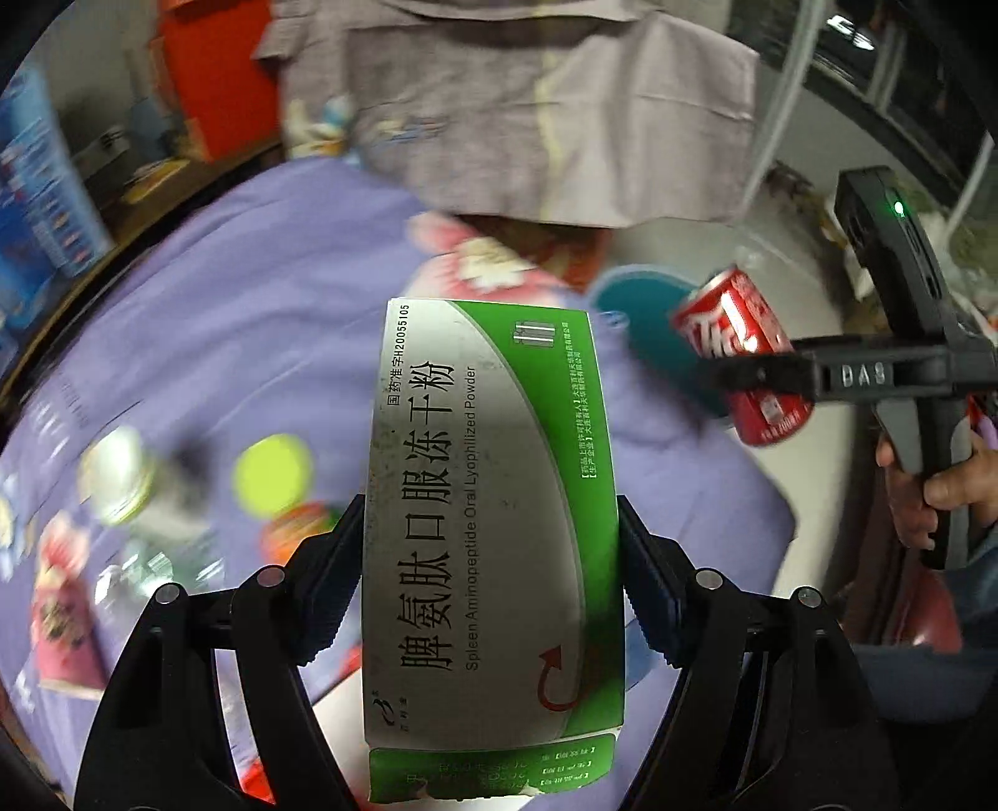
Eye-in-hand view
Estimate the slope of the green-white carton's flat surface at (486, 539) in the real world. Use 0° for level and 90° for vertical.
7°
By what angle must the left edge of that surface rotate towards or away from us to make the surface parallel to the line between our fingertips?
turn it 8° away from us
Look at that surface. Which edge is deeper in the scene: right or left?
right
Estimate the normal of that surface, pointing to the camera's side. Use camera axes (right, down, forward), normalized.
x=0.18, y=-0.46, z=-0.87
